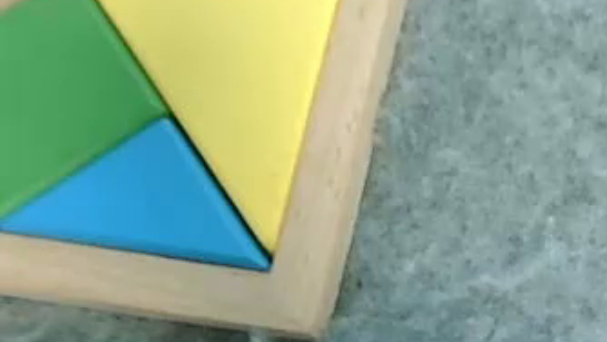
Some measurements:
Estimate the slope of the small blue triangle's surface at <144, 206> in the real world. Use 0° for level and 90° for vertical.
2 deg

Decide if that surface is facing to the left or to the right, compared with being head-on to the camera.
to the left

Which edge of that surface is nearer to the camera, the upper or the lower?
the lower edge

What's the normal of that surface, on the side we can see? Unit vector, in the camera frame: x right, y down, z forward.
x=-0.30, y=-0.35, z=-0.89

